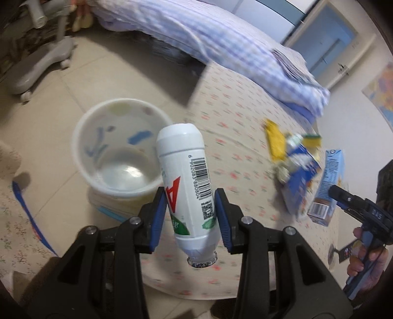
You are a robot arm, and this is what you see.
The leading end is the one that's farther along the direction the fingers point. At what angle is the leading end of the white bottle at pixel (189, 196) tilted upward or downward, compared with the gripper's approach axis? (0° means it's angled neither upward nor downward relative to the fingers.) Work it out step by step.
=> Ends: upper (175, 124); lower (204, 267)
Axis, lower to upper (right, down, forward): (-0.20, -0.98, 0.08)
Fingers: (-0.05, -0.30, 0.95)
Result: Up by 67 degrees.
